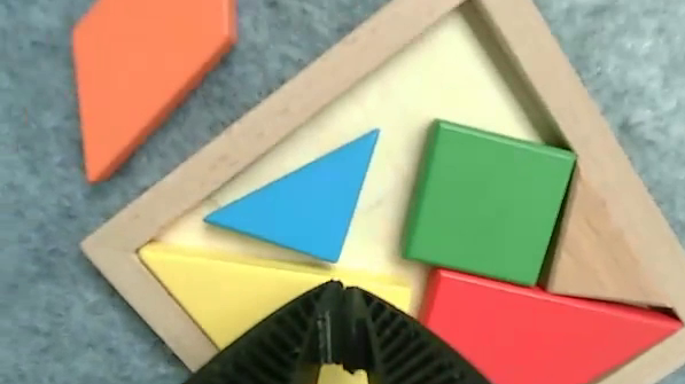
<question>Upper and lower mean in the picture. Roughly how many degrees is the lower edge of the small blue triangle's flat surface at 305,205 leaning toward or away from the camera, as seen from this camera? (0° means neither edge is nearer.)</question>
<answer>away by 9°</answer>
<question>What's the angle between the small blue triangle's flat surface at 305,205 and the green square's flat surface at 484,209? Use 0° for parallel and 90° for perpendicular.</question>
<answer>3°</answer>
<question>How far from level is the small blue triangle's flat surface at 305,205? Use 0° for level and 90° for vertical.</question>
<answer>4°</answer>
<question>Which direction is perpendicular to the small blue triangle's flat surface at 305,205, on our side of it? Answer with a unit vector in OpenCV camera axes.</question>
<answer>x=0.00, y=0.12, z=-0.99</answer>
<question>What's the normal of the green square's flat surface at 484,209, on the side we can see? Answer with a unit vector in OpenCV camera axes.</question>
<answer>x=-0.01, y=0.17, z=-0.98</answer>
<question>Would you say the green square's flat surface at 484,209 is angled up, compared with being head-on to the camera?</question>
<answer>no</answer>
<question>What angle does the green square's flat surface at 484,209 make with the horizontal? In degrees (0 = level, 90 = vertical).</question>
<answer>1°</answer>
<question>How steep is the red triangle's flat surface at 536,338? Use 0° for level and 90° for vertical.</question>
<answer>2°</answer>
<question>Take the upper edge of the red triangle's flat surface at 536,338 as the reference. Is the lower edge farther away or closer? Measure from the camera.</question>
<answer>farther away</answer>
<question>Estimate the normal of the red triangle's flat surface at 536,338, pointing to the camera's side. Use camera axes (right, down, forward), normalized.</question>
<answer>x=0.00, y=0.21, z=-0.98</answer>
